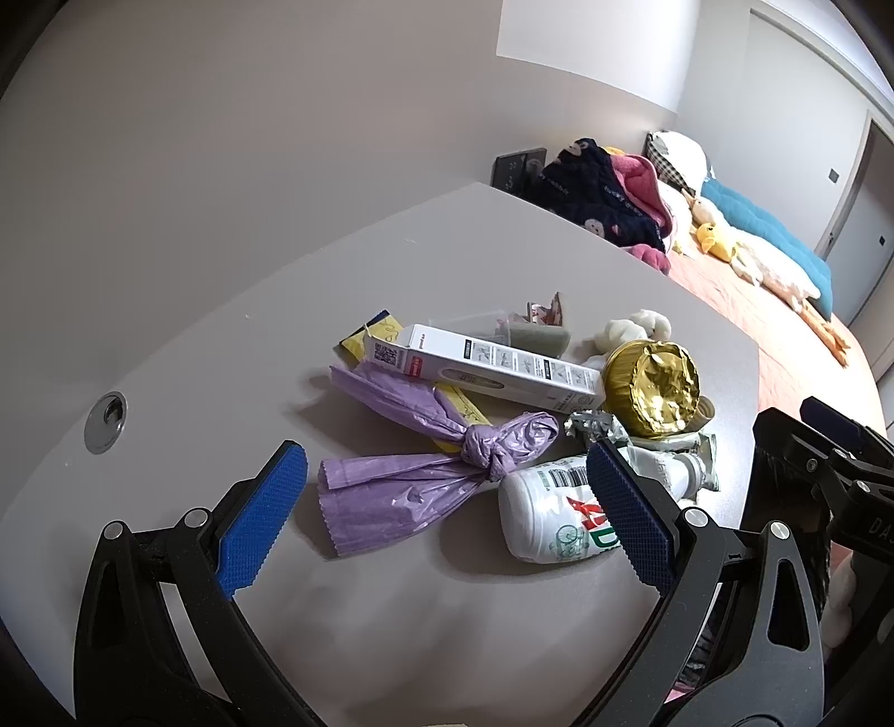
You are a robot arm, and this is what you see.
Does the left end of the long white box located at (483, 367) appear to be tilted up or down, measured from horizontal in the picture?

Up.

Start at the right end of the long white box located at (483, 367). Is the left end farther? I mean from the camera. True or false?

False.

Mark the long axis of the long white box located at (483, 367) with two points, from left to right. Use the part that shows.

(363, 336) and (603, 398)

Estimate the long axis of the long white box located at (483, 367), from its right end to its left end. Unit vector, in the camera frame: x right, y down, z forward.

x=-0.96, y=-0.25, z=-0.11

